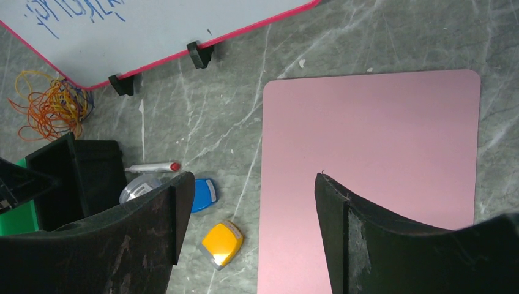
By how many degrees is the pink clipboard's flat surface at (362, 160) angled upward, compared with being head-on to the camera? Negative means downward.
-3
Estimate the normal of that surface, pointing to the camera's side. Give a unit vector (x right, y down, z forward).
[-0.42, 0.01, -0.91]
